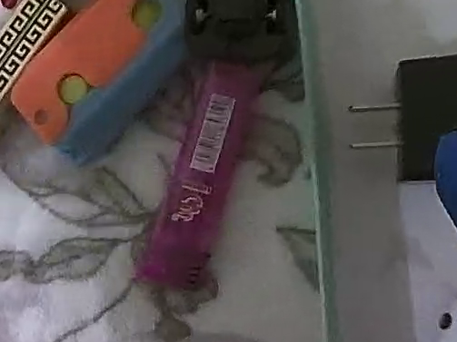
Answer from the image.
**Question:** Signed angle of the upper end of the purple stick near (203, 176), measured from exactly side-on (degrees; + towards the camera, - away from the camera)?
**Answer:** -1

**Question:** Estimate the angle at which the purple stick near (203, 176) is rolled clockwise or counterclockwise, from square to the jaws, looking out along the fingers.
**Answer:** clockwise by 21 degrees

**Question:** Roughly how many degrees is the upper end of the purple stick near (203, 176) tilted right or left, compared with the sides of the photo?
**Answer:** right by 18 degrees

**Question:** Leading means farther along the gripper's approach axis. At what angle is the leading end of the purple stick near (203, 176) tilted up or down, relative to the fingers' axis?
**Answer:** up by 52 degrees

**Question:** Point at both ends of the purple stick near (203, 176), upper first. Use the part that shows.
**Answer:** (238, 63) and (166, 287)

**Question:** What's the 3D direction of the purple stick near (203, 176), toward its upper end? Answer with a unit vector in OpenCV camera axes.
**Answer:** [0.29, -0.96, 0.03]

